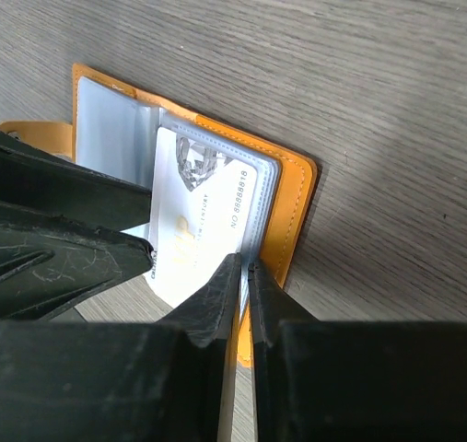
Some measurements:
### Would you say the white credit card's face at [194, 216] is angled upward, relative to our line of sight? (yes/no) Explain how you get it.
Normal (right, down, forward): x=-0.61, y=0.28, z=-0.74
Result: no

